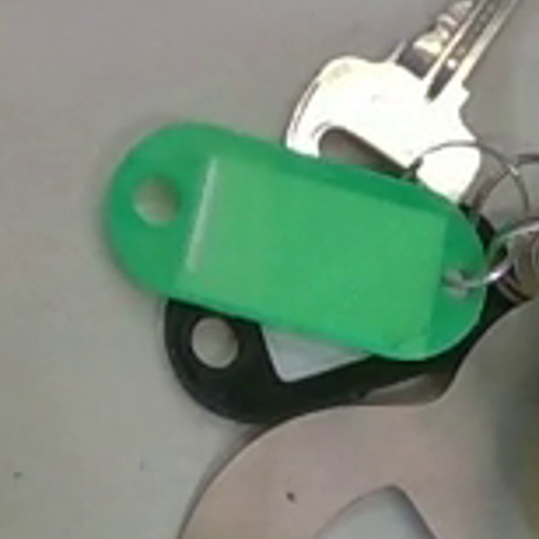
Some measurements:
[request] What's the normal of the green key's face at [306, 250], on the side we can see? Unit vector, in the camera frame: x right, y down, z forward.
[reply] (0.26, -0.12, -0.96)
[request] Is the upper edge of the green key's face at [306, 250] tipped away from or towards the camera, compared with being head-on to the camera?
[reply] Away from the camera
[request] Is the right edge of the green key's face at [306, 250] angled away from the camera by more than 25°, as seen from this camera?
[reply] No
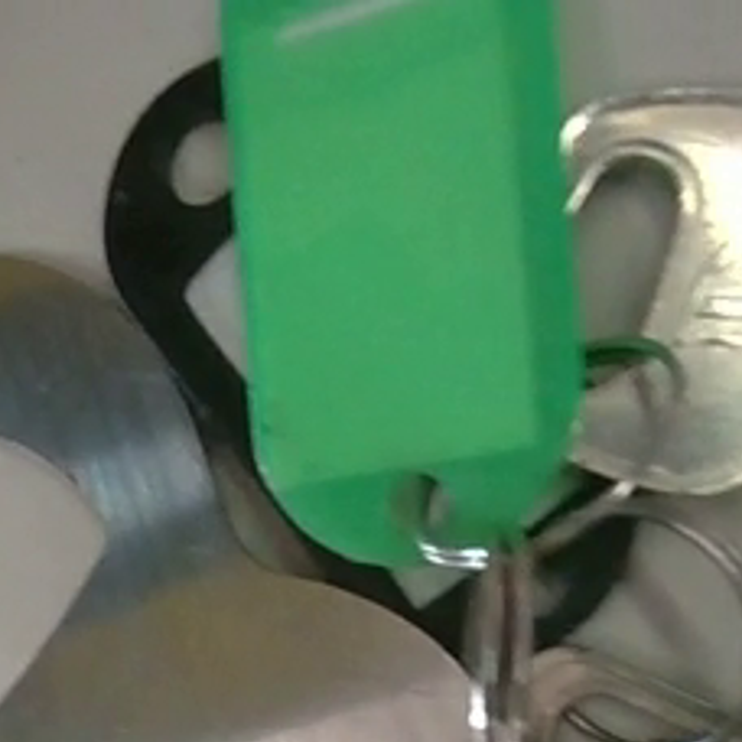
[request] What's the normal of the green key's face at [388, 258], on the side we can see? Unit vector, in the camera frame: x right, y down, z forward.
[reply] (-0.36, -0.18, -0.92)
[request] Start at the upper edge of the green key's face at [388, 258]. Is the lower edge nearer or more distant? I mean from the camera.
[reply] Nearer
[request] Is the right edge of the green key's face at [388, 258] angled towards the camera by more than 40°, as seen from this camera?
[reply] No
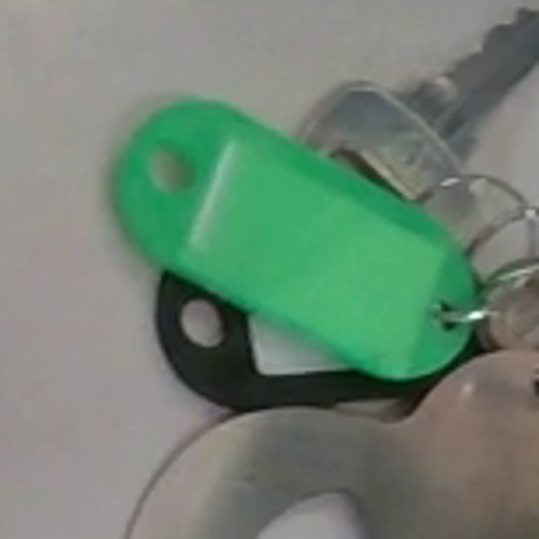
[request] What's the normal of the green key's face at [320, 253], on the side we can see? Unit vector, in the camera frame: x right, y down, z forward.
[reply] (0.43, -0.25, -0.87)
